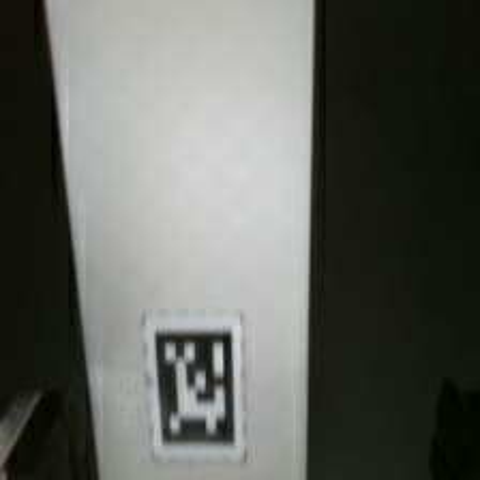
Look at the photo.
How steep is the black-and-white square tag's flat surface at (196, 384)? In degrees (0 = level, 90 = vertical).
0°
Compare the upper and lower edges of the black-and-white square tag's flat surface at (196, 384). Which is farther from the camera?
The lower edge
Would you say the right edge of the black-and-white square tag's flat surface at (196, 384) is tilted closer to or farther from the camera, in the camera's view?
Closer to the camera
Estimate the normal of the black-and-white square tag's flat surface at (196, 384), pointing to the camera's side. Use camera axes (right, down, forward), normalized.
x=-0.07, y=0.32, z=-0.94
